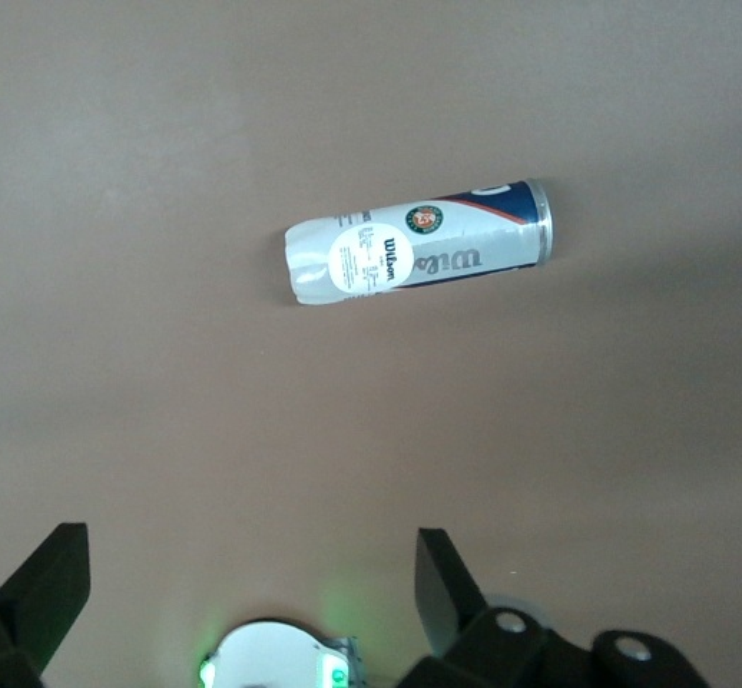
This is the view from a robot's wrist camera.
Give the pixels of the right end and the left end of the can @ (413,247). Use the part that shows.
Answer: (551,217) and (289,275)
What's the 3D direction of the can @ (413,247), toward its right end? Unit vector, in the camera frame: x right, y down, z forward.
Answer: [0.98, -0.20, 0.00]
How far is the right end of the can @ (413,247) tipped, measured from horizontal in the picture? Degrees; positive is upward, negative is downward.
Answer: 13
